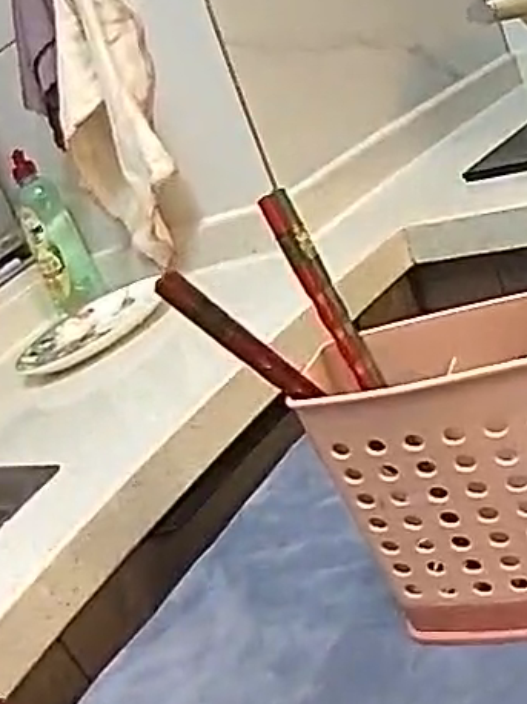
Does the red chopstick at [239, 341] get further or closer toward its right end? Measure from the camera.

Further.

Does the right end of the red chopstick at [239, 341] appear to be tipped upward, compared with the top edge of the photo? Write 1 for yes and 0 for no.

0

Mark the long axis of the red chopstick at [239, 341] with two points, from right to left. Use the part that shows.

[320, 404] and [159, 277]

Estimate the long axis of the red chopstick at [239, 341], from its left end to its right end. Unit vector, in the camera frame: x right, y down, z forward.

(0.76, 0.58, 0.30)

